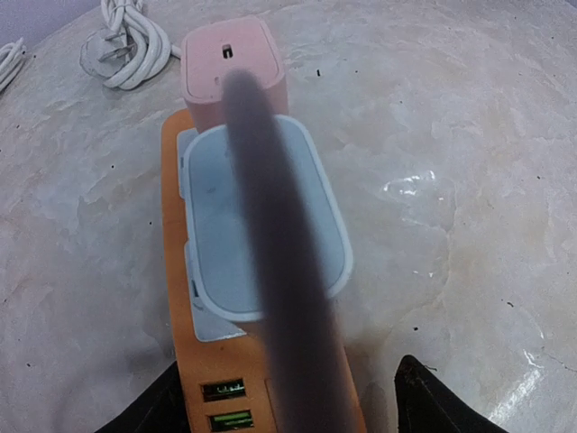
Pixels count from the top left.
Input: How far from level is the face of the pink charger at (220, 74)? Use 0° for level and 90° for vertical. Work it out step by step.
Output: Normal (right, down, forward): (-0.07, -0.42, -0.91)
Up: (-0.07, -0.45, -0.89)
Result: 2 deg
